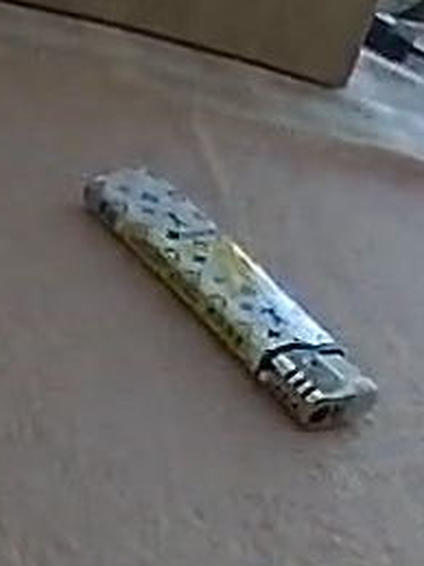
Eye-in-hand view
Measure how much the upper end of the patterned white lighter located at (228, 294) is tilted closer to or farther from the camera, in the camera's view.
30 degrees farther

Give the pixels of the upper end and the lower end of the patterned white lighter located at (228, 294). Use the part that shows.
(102, 168) and (350, 426)

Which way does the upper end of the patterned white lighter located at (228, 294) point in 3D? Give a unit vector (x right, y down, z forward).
(-0.59, -0.63, 0.50)

